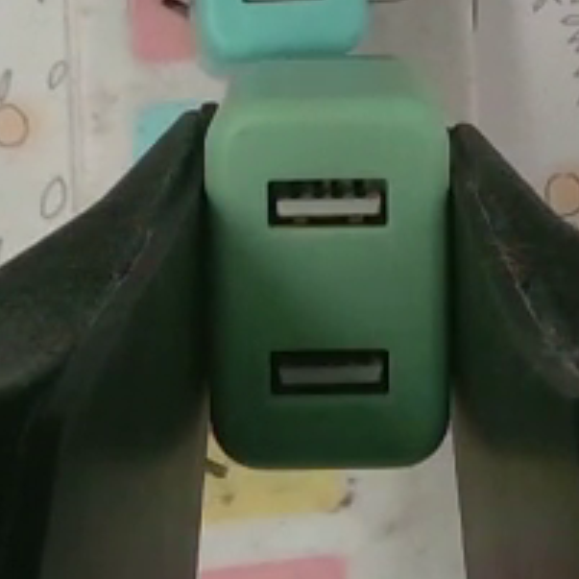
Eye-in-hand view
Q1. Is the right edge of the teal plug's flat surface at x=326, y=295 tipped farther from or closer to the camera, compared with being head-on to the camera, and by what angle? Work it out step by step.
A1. Normal (right, down, forward): [-0.03, 0.26, -0.96]
Result: 0 degrees.

